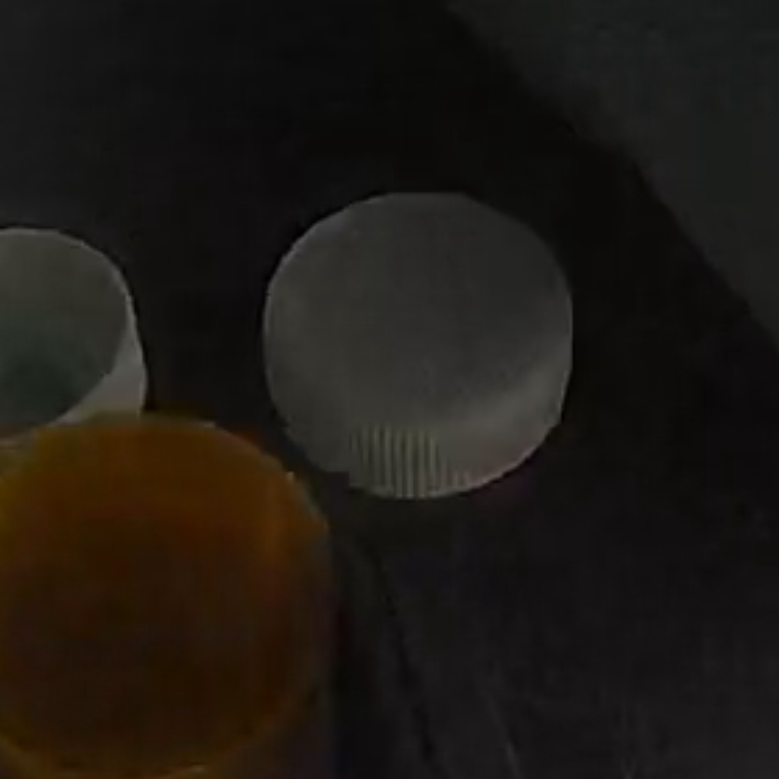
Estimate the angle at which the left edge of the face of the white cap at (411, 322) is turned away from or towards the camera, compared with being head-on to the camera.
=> 3 deg towards
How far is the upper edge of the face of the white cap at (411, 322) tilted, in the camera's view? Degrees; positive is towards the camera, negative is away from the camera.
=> -33
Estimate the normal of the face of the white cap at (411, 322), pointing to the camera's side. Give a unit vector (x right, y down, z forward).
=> x=0.03, y=-0.51, z=-0.86
